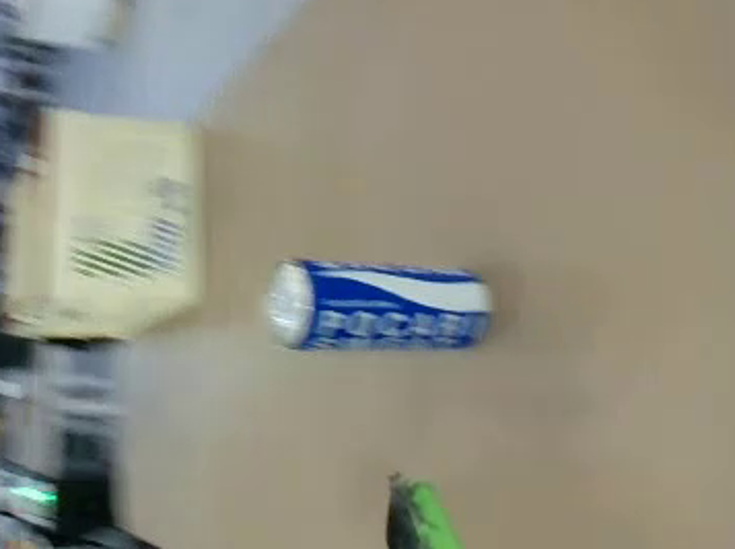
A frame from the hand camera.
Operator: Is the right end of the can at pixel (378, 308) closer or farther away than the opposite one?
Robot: farther away
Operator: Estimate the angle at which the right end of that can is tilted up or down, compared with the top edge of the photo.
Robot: 2 deg down
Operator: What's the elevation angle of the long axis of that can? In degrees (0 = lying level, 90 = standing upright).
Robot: 86 deg
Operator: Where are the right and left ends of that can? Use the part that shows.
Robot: (491, 311) and (266, 305)
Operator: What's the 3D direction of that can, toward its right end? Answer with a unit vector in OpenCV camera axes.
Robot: x=0.86, y=0.04, z=0.51
